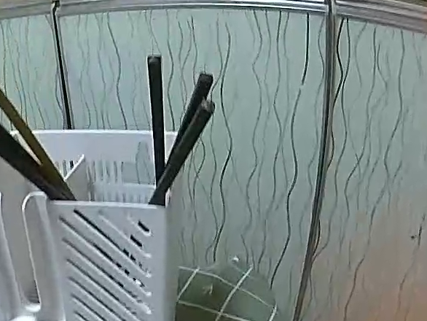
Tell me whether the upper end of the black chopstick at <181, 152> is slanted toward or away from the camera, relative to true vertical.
toward the camera

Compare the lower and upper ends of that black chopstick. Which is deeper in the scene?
the lower end

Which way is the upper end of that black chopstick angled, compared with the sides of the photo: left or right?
right

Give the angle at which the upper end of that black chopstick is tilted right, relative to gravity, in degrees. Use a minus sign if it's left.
21

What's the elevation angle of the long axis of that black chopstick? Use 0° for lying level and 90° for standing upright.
56 degrees

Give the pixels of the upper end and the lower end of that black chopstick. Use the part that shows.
<210, 99> and <152, 205>

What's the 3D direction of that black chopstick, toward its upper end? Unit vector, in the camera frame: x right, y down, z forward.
(0.39, -0.58, -0.72)

